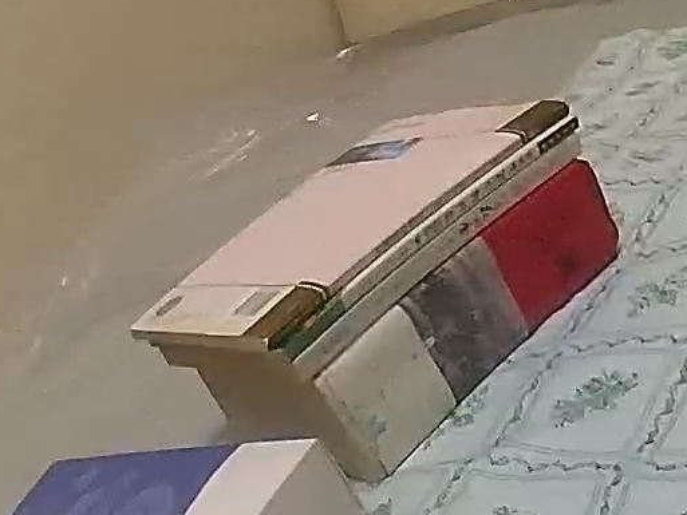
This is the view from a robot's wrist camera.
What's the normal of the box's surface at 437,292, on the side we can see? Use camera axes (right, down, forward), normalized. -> x=0.48, y=-0.14, z=-0.87
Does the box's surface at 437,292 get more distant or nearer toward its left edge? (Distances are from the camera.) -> nearer
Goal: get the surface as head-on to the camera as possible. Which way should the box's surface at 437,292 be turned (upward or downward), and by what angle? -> turn it down by 7 degrees
